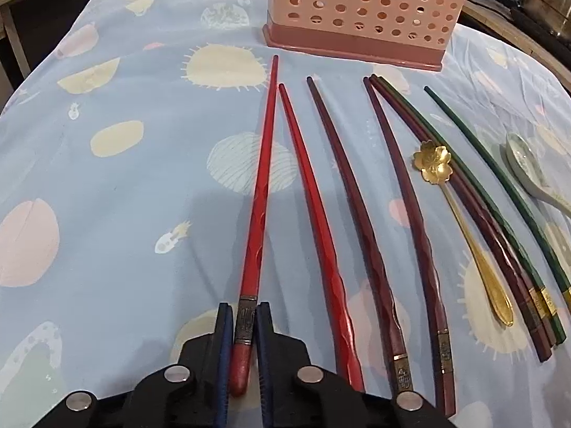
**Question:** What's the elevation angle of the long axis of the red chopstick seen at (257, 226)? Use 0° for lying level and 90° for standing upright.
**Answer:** 0 degrees

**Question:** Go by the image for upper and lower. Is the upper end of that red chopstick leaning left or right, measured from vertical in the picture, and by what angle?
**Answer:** 7 degrees right

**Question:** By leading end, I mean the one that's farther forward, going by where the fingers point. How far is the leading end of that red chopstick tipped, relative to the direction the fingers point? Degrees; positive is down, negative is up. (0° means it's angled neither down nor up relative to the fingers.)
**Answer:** -42

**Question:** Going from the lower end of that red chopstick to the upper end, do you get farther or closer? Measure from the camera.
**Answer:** farther

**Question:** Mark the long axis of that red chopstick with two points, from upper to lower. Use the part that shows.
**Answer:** (276, 55) and (235, 396)

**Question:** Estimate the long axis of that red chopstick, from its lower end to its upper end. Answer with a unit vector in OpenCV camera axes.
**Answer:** (0.05, -0.81, 0.58)

